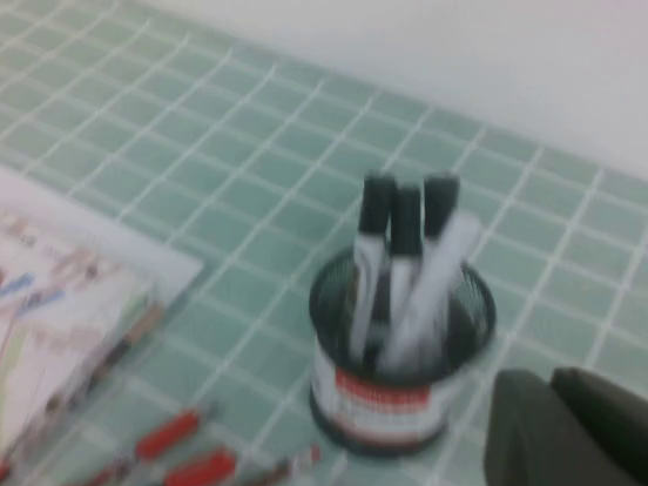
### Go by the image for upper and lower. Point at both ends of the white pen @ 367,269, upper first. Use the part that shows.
378,175 and 356,361

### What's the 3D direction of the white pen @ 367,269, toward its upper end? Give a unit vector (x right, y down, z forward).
[0.11, -0.99, 0.07]

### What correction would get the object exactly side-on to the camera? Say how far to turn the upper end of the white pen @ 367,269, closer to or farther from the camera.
turn it 2 deg closer to the camera

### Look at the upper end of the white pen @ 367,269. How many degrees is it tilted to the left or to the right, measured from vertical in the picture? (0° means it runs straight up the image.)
7 deg to the right

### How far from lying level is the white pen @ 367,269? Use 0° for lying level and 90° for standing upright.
39 deg

